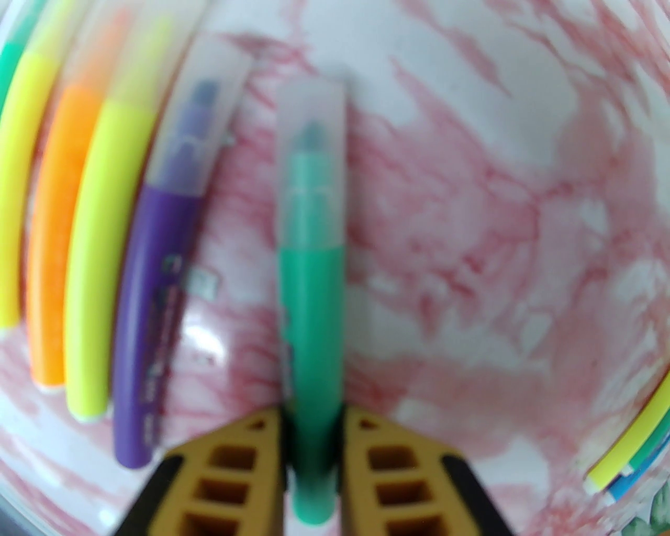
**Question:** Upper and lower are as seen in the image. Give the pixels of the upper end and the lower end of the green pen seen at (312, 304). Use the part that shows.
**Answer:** (311, 77) and (315, 524)

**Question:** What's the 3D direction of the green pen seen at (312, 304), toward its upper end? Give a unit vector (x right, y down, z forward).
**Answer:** [0.00, -0.98, -0.19]

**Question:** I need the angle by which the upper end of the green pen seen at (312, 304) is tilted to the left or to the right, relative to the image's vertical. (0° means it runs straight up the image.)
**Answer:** Left by 1°

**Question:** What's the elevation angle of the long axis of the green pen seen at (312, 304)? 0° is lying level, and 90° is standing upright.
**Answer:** 2°

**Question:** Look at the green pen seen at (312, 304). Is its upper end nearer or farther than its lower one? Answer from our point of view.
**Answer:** Nearer

